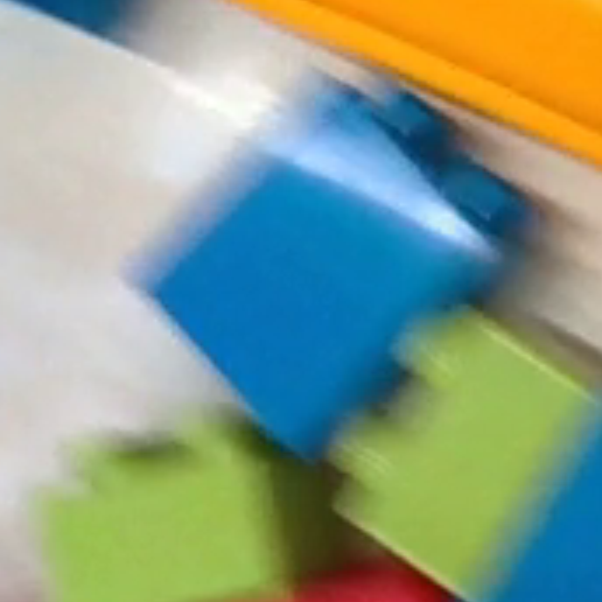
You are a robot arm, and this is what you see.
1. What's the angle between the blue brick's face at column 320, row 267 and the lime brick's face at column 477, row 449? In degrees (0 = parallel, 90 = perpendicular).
1 degree
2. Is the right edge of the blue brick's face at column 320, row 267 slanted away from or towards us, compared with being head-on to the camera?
towards
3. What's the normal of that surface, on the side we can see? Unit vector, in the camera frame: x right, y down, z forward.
[-0.37, -0.04, -0.93]
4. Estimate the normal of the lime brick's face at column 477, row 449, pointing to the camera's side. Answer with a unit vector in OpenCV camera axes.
[-0.38, -0.06, -0.92]
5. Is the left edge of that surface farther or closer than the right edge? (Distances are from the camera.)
farther
